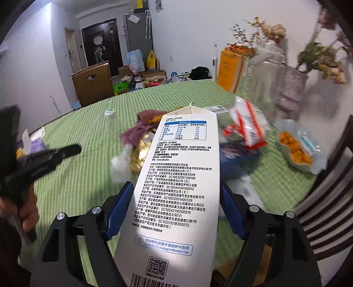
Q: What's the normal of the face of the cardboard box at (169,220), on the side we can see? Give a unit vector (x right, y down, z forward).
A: x=-0.13, y=-0.71, z=-0.69
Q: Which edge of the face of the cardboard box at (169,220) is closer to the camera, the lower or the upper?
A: Lower.
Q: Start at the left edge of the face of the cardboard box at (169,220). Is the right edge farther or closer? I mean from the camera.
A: Closer.
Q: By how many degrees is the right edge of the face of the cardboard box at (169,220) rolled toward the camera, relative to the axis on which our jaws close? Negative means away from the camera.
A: 8
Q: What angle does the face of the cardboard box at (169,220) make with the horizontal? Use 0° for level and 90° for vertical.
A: 5°.
